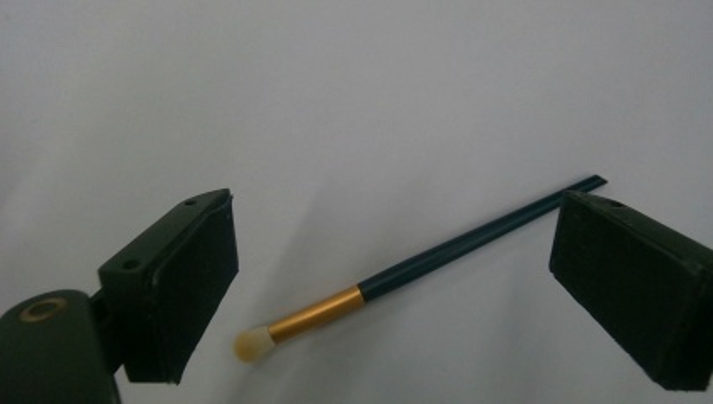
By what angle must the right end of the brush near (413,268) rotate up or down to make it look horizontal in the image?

turn it 26° down

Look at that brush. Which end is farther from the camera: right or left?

right

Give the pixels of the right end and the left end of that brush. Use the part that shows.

(602,177) and (235,353)

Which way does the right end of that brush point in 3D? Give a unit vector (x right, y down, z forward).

(0.91, -0.40, 0.14)

